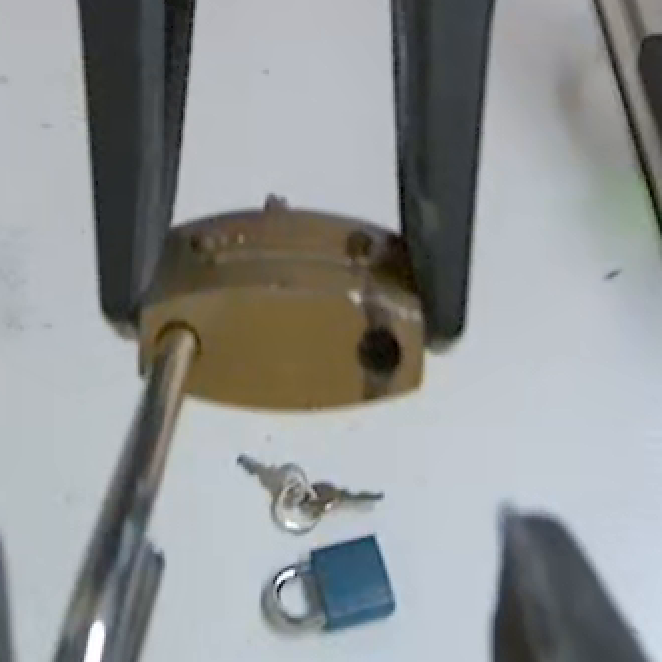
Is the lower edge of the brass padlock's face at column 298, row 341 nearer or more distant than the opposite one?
More distant

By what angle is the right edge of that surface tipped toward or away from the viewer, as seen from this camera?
0 degrees

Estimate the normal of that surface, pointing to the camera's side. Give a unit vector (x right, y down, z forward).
[0.02, 0.61, -0.79]

